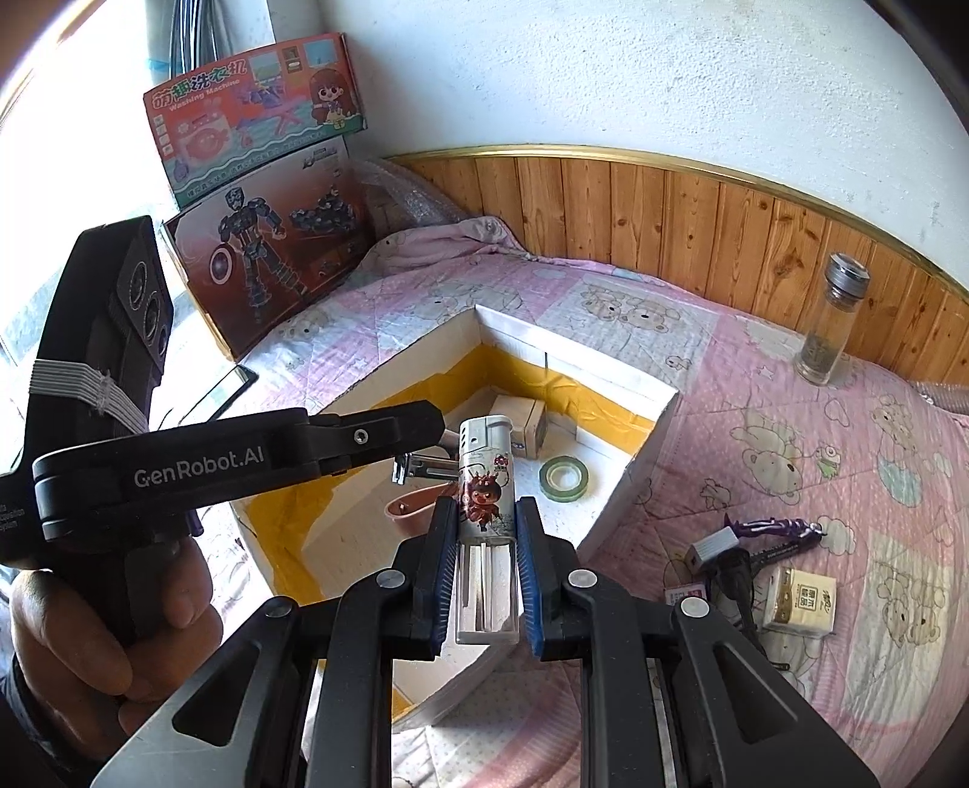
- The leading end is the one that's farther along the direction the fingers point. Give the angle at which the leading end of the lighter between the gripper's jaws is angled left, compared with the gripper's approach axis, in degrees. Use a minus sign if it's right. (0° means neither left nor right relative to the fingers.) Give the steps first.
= Ends: upper (485, 415); lower (489, 644)
Axis, lower to upper (right, down, forward): x=-0.01, y=-0.75, z=0.66
Fingers: x=0.00, y=-0.21, z=0.98
Result: 1
